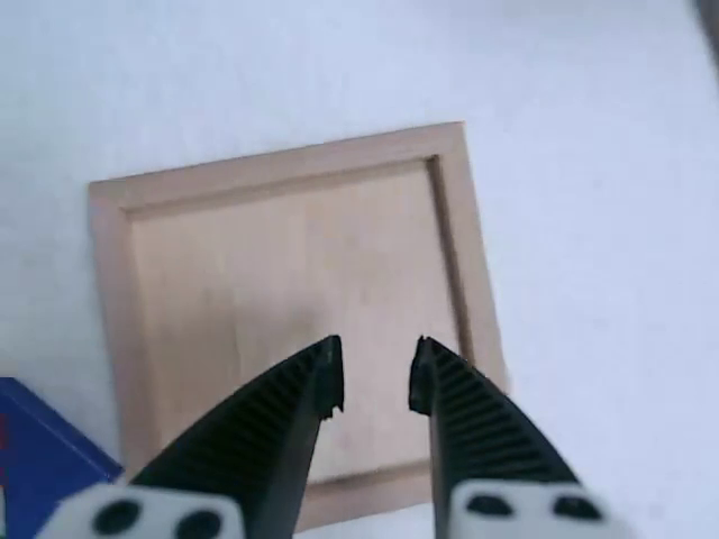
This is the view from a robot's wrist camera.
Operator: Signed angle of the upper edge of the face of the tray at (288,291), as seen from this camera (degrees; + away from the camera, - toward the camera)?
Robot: -4
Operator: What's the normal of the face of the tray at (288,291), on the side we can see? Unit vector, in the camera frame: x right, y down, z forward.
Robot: [0.09, 0.03, -1.00]
